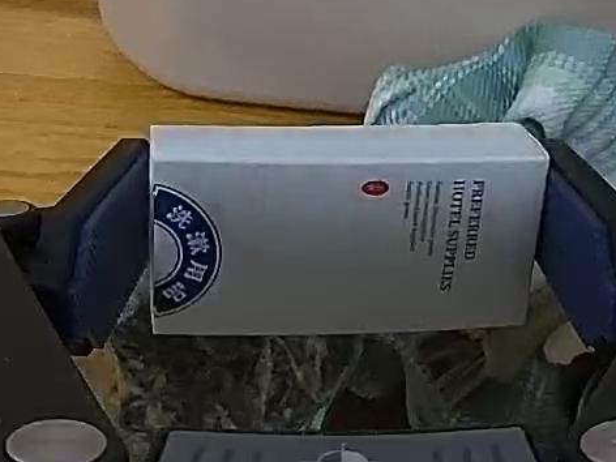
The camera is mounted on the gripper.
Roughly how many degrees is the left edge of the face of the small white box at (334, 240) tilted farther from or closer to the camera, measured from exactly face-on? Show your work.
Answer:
Normal (right, down, forward): [0.04, 0.56, -0.83]
Result: Closer to the camera by 4°
